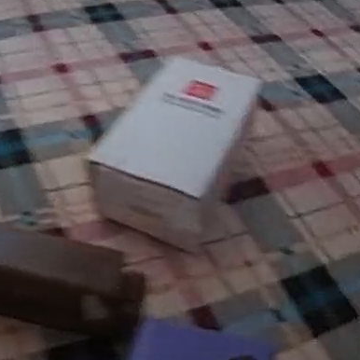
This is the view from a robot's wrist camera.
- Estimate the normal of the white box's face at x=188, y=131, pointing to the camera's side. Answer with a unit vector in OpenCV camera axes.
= [0.12, -0.72, -0.69]
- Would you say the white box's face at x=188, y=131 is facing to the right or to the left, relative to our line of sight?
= right
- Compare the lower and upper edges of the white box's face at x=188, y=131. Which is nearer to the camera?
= the lower edge
